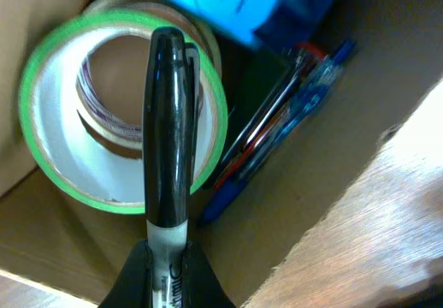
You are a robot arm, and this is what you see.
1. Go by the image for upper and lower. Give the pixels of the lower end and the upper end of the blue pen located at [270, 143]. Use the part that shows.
[200, 226] and [354, 42]
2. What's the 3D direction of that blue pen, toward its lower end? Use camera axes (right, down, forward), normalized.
[-0.52, 0.71, 0.47]
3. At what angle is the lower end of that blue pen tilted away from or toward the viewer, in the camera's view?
24 degrees away
